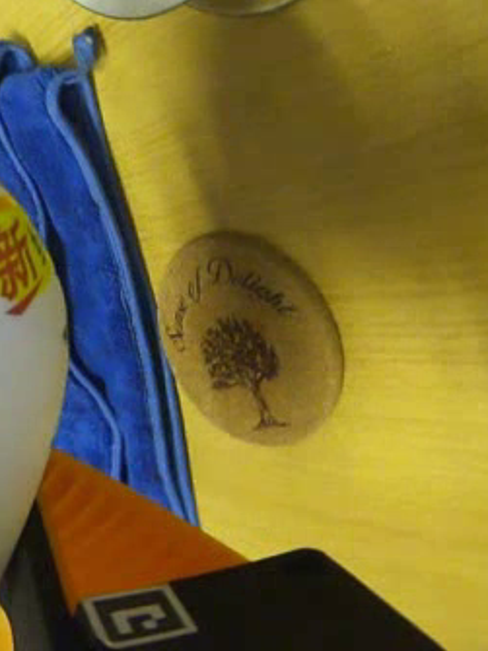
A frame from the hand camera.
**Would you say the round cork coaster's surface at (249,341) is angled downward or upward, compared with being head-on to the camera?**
Downward.

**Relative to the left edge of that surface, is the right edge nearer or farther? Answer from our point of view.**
Nearer.

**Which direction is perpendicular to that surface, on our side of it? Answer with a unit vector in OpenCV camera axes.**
[-0.67, 0.38, -0.63]

